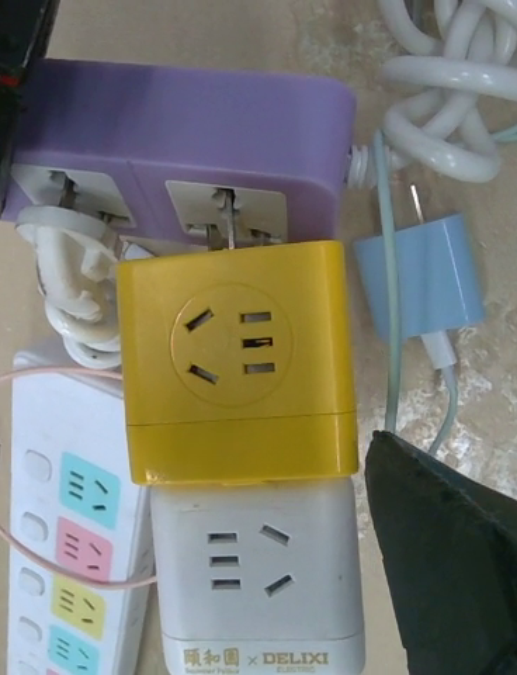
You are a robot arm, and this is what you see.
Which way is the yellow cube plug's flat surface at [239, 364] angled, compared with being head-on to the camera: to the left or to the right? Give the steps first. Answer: Normal (right, down, forward): [-0.14, 0.02, -0.99]
Result: To the left
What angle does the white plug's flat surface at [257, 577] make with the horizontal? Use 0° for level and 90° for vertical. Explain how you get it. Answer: Normal (right, down, forward): [-0.09, 0.10, -0.99]
Up: [-0.32, 0.27, -0.91]
Result: 17°
